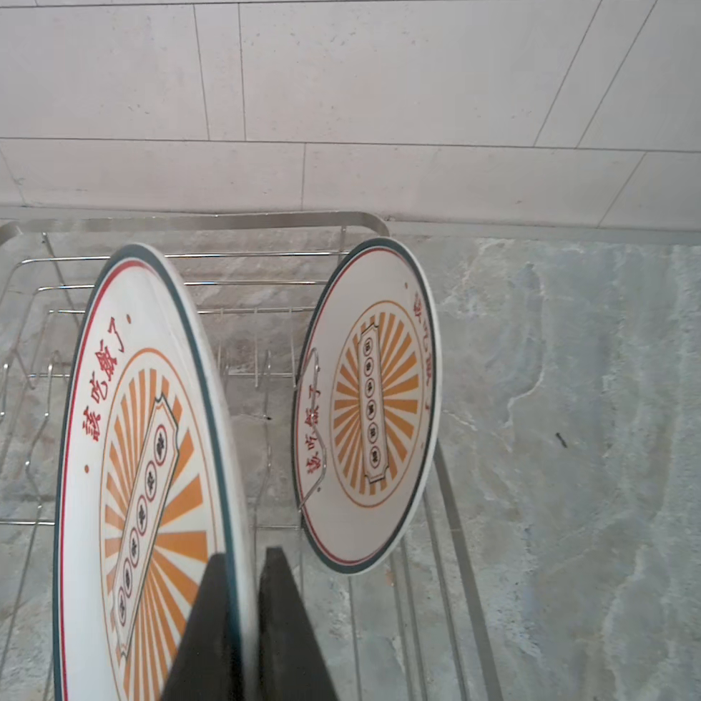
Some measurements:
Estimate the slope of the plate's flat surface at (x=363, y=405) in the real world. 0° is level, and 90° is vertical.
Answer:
70°
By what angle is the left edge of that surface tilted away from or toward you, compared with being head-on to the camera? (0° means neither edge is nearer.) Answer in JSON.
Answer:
{"direction": "away", "degrees": 61}
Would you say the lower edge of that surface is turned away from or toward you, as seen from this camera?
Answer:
Toward
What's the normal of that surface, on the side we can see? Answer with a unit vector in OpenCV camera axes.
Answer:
[-0.88, -0.17, -0.44]
